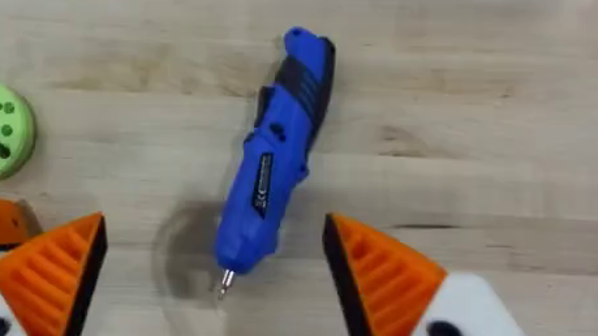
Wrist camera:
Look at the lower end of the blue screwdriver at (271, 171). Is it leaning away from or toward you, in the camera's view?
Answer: Toward me.
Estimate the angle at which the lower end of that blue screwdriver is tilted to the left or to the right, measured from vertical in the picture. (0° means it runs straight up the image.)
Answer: 21° to the left.
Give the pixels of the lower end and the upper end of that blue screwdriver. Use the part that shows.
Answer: (221, 299) and (324, 35)
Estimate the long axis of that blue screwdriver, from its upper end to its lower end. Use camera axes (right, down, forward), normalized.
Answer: (-0.34, 0.92, -0.21)
